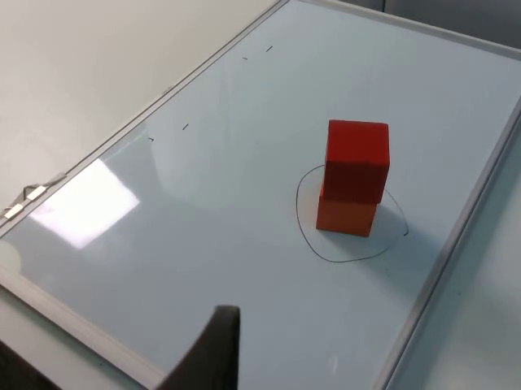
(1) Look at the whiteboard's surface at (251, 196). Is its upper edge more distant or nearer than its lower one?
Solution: More distant.
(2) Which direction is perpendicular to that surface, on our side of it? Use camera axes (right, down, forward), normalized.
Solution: (-0.05, -0.67, -0.74)
